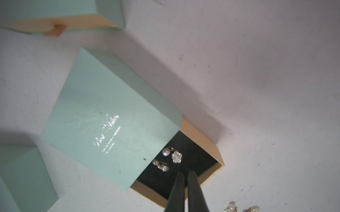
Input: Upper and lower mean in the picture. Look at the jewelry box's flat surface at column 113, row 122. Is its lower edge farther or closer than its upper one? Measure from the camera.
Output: Farther
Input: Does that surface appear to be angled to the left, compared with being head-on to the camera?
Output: Yes
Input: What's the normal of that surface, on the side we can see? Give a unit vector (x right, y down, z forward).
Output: (-0.09, 0.27, -0.96)
